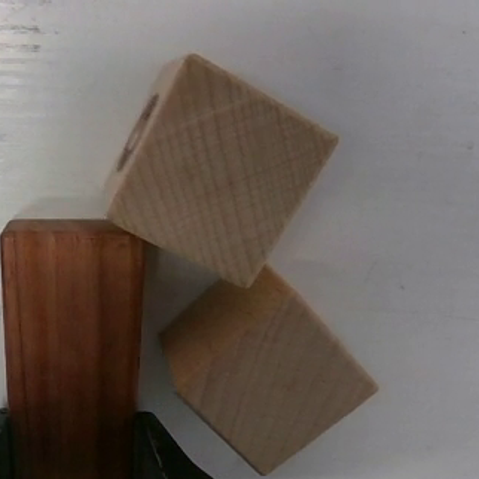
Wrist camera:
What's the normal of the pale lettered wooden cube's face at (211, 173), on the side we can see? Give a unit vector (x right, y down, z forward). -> x=0.24, y=0.22, z=-0.95
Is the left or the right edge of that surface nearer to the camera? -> left
